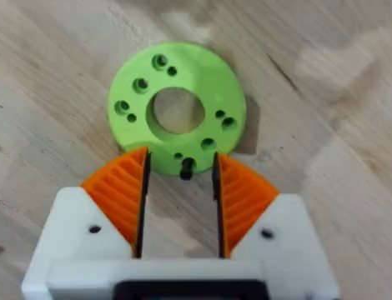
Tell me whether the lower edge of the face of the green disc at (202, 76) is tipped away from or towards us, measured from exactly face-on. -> Away from us.
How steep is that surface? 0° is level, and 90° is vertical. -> 0 degrees.
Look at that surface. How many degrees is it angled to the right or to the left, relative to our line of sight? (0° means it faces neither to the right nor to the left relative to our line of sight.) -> 0 degrees.
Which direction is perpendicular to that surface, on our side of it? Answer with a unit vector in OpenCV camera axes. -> [-0.02, 0.37, -0.93]
